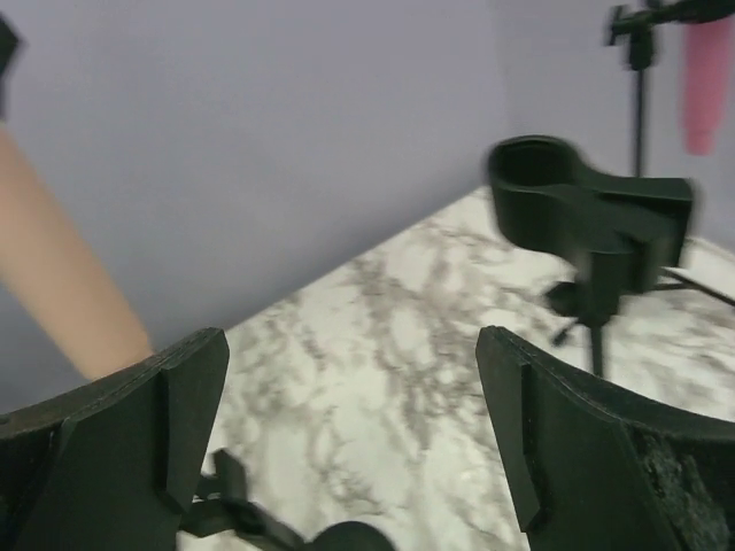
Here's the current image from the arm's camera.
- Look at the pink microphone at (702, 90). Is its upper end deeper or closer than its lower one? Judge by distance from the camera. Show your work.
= Ends: upper (705, 19); lower (701, 155)
Axis, lower to upper (right, down, forward): x=-0.46, y=-0.63, z=-0.63
Result: closer
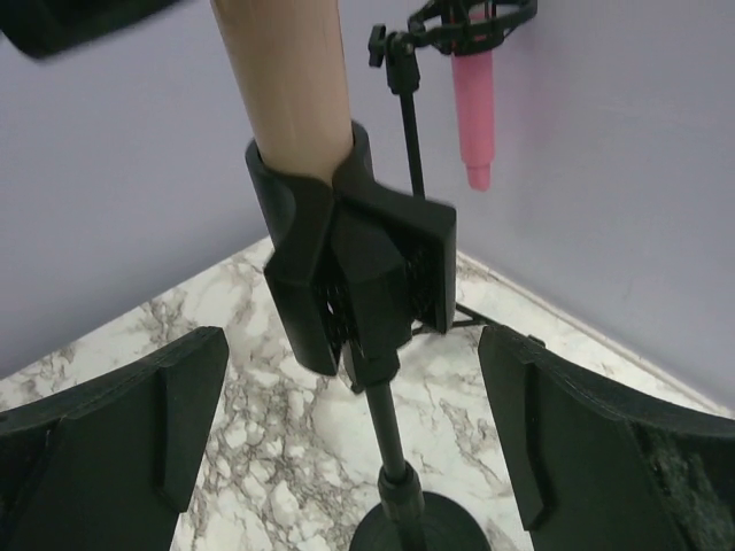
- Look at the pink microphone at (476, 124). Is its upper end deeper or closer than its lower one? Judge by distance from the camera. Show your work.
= Ends: upper (472, 52); lower (481, 190)
Axis, lower to upper (right, down, forward): x=-0.22, y=-0.69, z=-0.69
Result: closer
